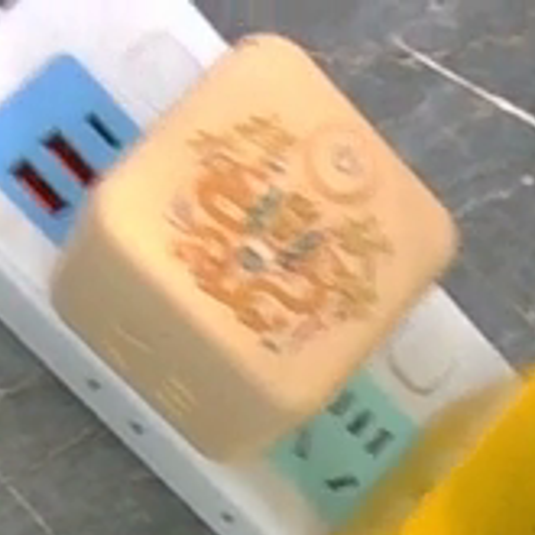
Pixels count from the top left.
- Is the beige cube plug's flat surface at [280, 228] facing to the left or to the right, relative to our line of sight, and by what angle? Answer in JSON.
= {"direction": "right", "degrees": 19}
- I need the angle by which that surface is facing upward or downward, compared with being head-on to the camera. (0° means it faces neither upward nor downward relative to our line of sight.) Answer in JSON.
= {"direction": "up", "degrees": 20}
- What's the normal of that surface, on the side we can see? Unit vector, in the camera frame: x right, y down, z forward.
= [0.30, -0.30, -0.90]
